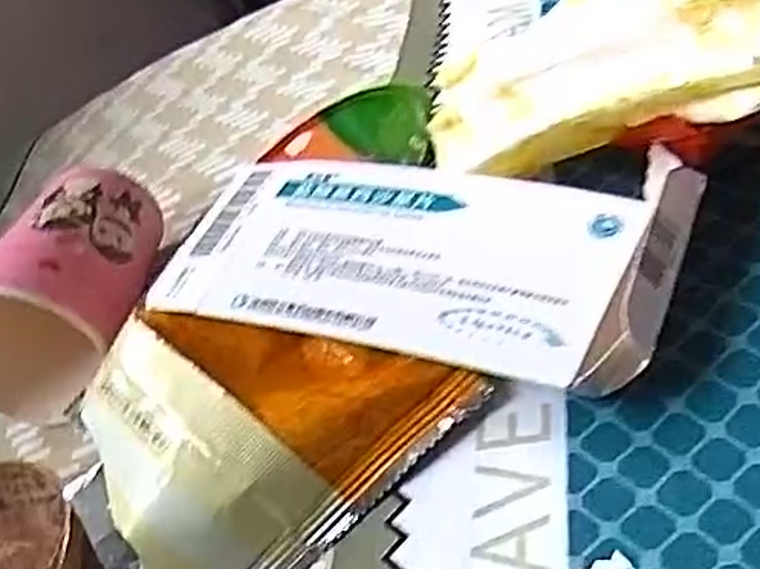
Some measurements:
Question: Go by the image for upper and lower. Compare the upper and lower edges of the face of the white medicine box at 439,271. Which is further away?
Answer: the upper edge

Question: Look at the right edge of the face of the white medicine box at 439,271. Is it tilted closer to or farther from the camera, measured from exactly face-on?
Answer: closer to the camera

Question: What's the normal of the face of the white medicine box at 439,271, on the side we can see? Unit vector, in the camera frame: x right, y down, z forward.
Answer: (-0.33, -0.63, -0.71)

